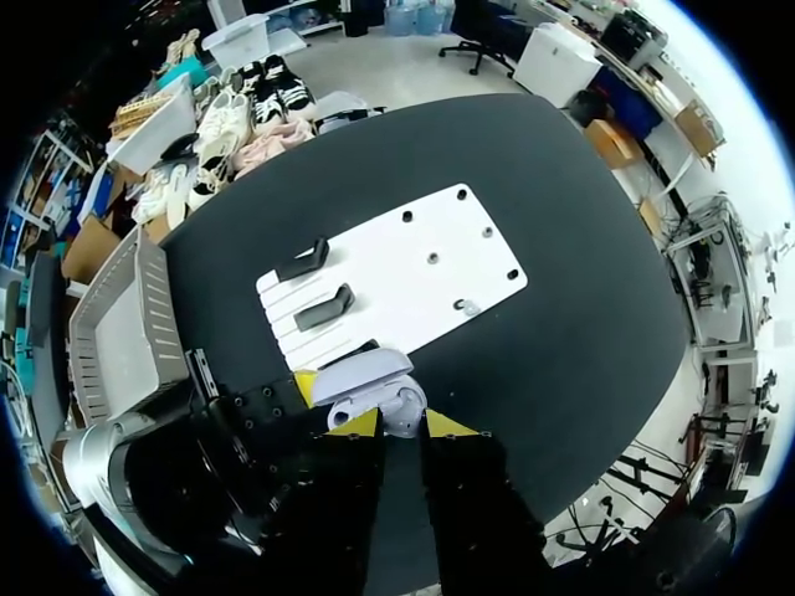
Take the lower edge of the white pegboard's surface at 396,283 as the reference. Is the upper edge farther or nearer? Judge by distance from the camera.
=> Farther
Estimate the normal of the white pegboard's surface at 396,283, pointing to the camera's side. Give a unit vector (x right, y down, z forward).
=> (0.04, -0.19, -0.98)
